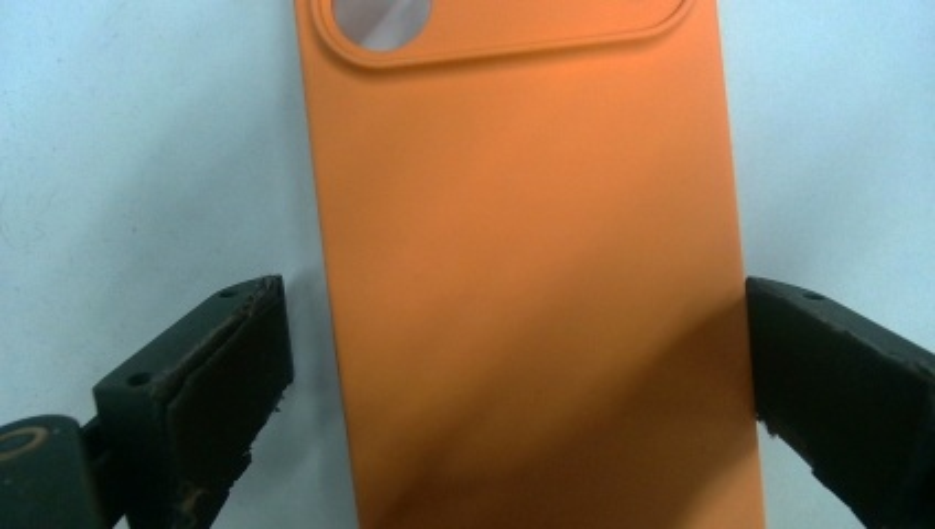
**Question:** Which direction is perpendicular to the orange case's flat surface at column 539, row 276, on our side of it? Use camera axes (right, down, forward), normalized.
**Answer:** x=0.00, y=0.05, z=-1.00

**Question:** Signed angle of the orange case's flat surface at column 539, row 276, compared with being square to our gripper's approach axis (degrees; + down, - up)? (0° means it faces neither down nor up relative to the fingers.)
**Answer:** -14

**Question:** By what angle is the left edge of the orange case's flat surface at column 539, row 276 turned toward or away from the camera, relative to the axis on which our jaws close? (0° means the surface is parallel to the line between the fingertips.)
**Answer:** 0°

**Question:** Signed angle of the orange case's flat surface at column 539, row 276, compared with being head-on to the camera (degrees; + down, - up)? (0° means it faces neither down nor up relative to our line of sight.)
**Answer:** 5

